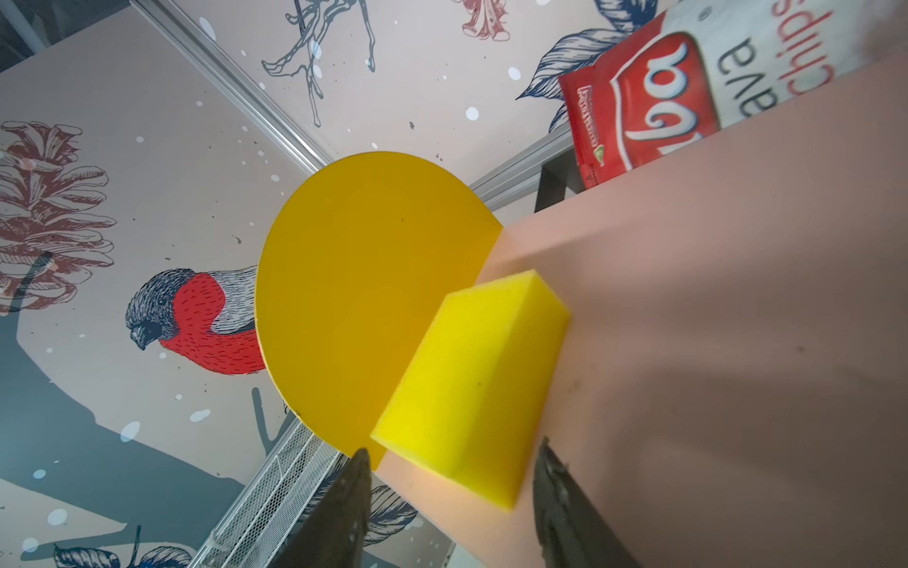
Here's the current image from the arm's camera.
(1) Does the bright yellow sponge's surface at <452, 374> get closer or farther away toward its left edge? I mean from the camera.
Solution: farther away
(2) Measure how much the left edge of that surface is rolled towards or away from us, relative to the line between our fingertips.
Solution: 43° away
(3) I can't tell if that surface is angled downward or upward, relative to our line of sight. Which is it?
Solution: up
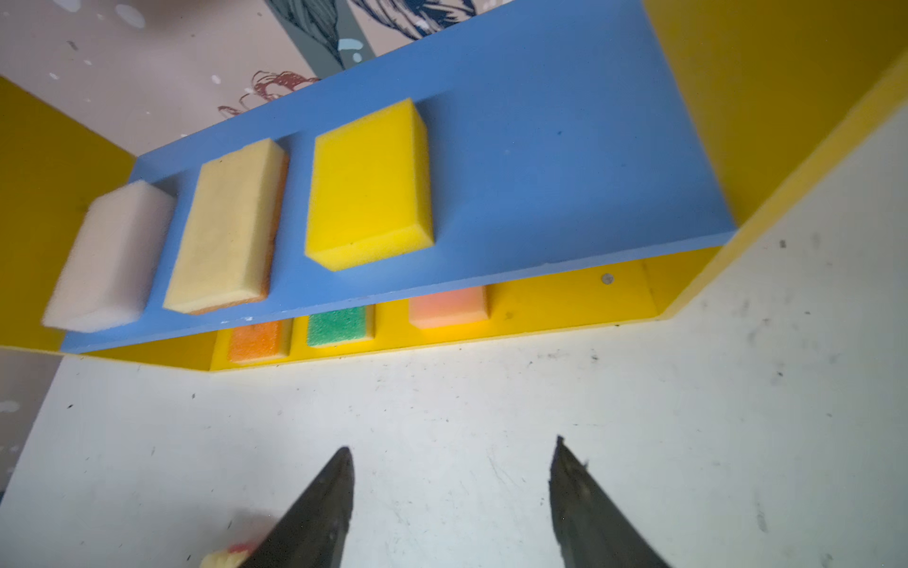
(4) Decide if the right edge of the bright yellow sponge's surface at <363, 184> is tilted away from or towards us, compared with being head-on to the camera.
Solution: towards
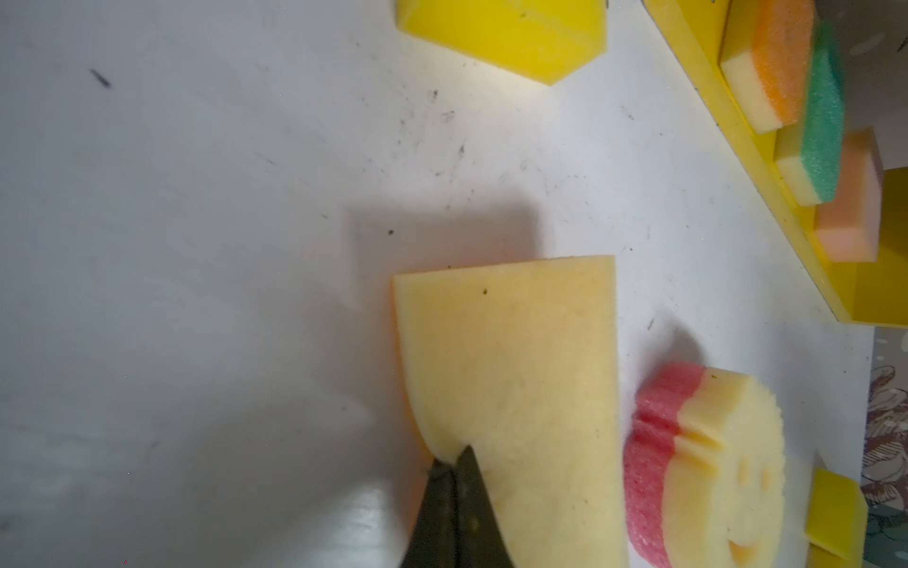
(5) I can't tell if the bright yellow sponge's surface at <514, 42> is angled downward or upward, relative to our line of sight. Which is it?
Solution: down
